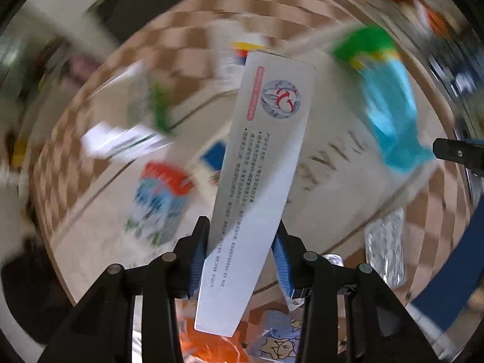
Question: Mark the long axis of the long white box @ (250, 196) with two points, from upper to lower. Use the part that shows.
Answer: (280, 54) and (214, 335)

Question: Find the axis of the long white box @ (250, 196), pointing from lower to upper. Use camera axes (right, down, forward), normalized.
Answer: [0.21, -0.96, -0.18]

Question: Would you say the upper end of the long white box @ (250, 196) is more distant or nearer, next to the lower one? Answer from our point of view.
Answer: Nearer

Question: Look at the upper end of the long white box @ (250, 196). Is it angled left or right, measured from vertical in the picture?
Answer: Right

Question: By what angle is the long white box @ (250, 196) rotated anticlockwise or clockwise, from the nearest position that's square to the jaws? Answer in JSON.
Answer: {"direction": "clockwise", "degrees": 12}

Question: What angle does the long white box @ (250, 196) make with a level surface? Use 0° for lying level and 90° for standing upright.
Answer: 10 degrees

